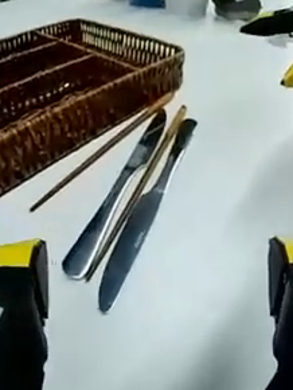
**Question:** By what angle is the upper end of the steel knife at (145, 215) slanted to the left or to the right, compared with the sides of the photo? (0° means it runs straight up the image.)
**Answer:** 27° to the right

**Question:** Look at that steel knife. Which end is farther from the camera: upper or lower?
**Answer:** the upper end

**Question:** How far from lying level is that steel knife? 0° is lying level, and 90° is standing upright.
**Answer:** 0°

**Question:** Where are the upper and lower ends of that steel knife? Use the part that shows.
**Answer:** (192, 119) and (95, 308)

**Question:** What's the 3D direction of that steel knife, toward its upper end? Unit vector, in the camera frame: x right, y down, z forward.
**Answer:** (0.37, -0.69, 0.62)

